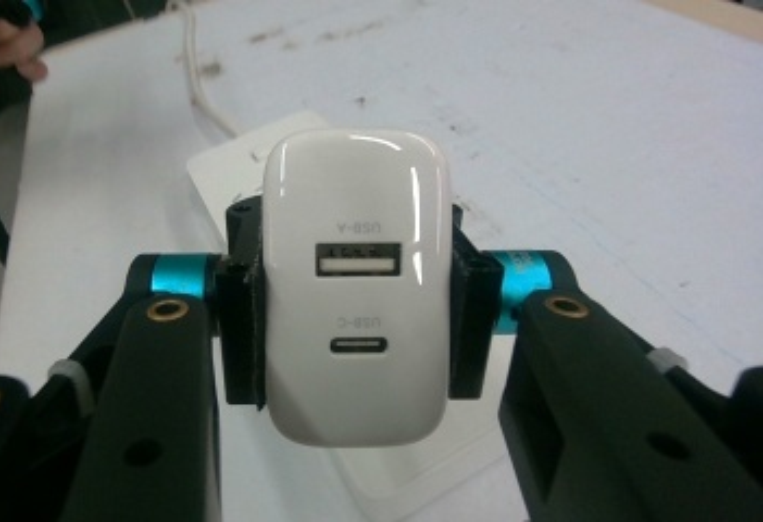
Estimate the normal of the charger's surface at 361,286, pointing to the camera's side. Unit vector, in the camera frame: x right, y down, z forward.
[0.14, 0.06, -0.99]

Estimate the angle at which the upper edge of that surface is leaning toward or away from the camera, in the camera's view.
6 degrees toward the camera

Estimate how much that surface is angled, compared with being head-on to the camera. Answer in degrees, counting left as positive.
-6

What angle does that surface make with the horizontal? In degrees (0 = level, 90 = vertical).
46 degrees

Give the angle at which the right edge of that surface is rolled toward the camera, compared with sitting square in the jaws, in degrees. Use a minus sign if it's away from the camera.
2

